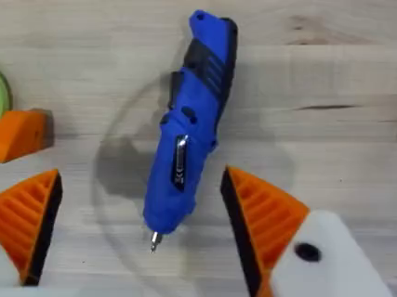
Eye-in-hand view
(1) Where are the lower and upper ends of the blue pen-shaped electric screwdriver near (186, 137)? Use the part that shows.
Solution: (152, 251) and (223, 15)
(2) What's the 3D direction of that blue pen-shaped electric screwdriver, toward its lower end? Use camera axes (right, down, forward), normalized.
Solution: (-0.29, 0.96, 0.02)
